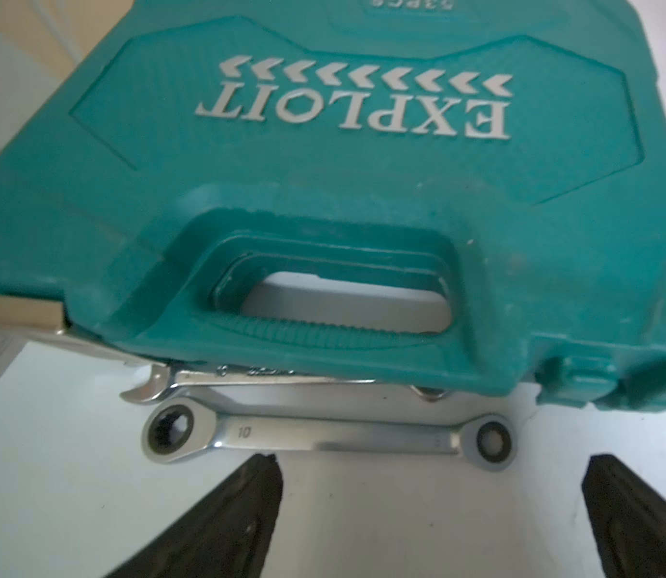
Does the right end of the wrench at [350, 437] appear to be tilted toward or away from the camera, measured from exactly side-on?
Toward

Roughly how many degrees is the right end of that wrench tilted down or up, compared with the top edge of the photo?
Down by 3 deg

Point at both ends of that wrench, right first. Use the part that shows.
[516, 446] and [144, 425]

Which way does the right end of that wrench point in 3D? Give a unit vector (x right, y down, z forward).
[0.95, 0.05, -0.30]

